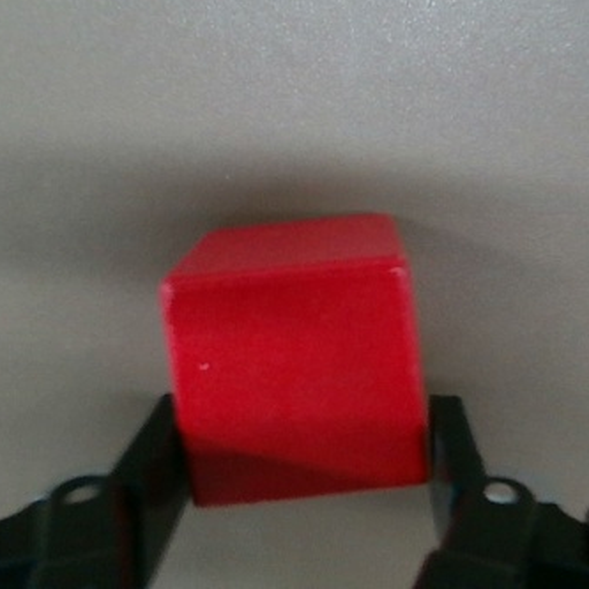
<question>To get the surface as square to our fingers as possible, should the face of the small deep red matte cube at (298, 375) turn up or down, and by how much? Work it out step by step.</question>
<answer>Normal (right, down, forward): (-0.07, 0.27, -0.96)
Fingers: (0.09, -0.26, 0.96)
Result: turn it 1° up</answer>
